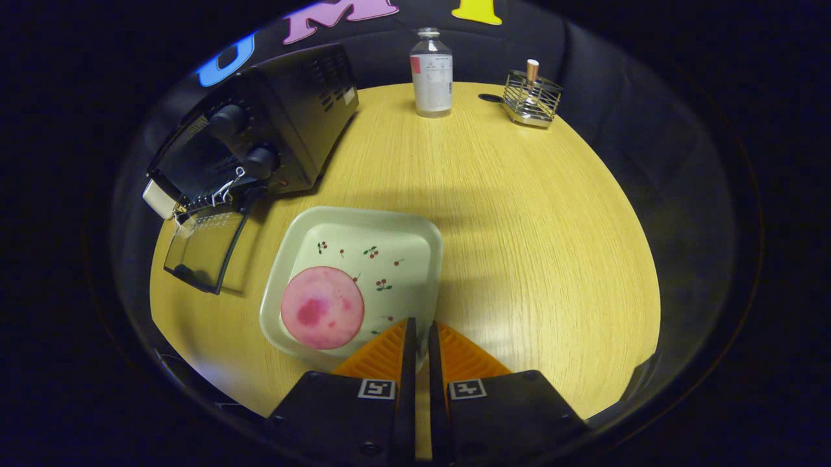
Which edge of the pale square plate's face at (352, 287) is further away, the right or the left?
left
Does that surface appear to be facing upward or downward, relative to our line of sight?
up
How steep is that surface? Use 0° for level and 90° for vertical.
1°
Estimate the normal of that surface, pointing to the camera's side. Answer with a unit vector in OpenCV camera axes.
x=-0.08, y=-0.45, z=-0.89
